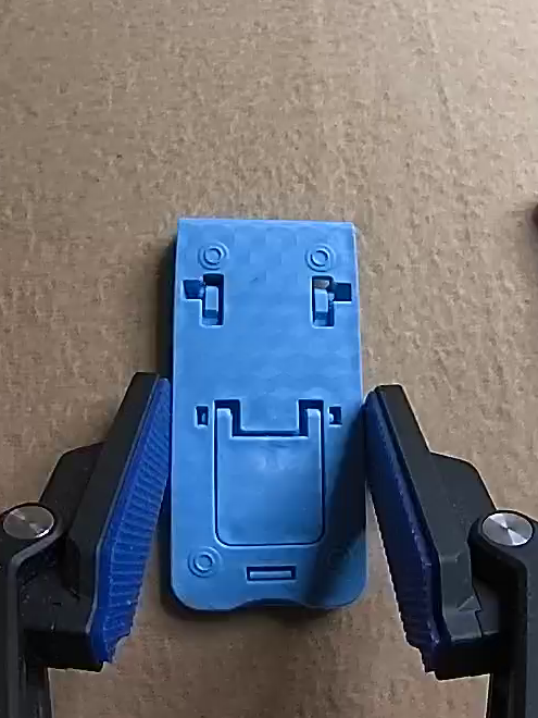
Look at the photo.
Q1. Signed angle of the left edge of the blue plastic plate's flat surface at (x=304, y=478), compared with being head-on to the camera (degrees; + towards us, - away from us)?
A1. 7

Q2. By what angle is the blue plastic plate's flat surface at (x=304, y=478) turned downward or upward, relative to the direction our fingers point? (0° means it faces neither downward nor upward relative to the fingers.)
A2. 37° up

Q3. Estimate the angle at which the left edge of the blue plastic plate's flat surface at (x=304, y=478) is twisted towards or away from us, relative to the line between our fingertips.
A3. 3° towards

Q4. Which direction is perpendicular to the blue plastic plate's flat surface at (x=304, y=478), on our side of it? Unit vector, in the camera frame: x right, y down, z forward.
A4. (0.07, -0.17, -0.98)

